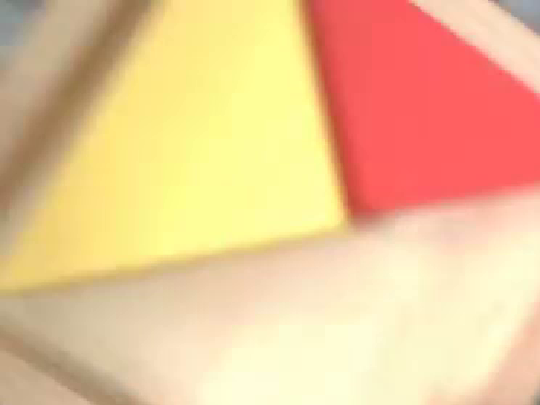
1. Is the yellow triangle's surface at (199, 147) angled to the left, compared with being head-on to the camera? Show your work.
Normal (right, down, forward): x=-0.28, y=-0.20, z=-0.94
Result: Yes
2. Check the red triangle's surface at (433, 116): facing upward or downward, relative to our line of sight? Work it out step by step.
Normal (right, down, forward): x=-0.19, y=-0.21, z=-0.96
Result: Up
